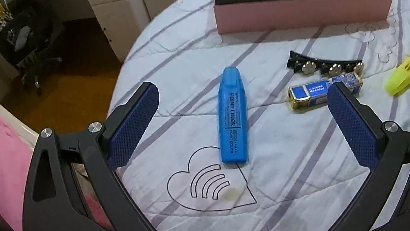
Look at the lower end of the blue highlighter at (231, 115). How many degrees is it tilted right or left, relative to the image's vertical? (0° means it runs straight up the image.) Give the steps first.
Ends: lower (233, 162); upper (230, 67)
Result: Right by 2 deg.
